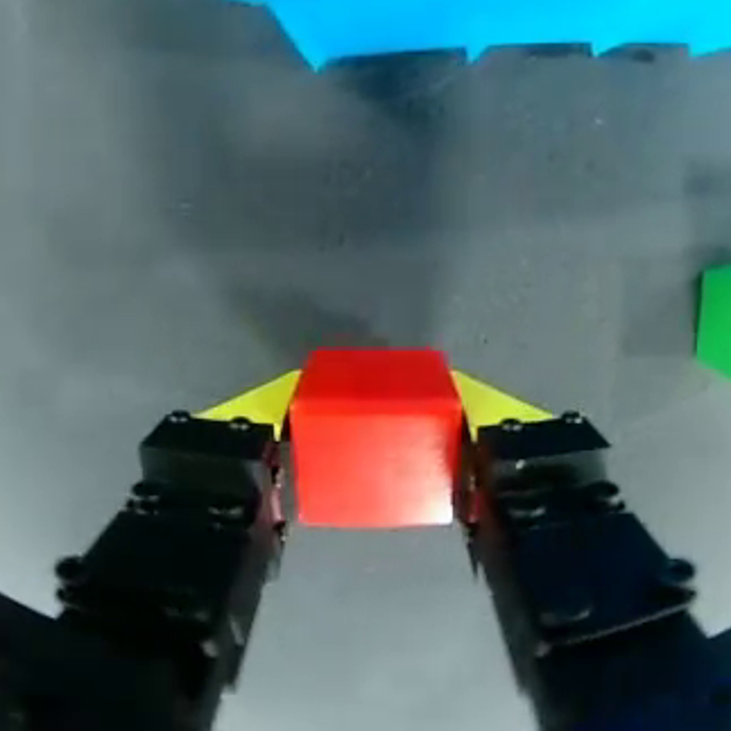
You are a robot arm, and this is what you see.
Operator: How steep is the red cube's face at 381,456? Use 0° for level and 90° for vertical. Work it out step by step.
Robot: Normal (right, down, forward): (-0.02, 0.29, -0.96)
Up: (-0.02, 0.38, -0.92)
Result: 5 deg
